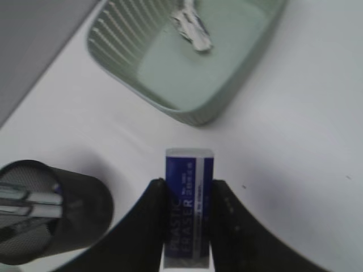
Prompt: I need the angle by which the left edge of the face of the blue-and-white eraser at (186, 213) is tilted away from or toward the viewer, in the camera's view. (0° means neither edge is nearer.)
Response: toward the viewer by 3°

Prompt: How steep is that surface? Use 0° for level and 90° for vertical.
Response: 25°

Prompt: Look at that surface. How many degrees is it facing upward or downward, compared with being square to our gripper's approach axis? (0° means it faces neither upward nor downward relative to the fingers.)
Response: upward by 14°

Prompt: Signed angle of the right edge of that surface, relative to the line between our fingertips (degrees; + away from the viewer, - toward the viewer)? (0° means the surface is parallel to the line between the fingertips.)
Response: 2

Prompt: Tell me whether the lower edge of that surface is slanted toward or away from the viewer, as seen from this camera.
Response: away from the viewer

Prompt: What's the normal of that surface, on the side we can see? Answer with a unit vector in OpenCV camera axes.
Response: (0.02, 0.16, -0.99)

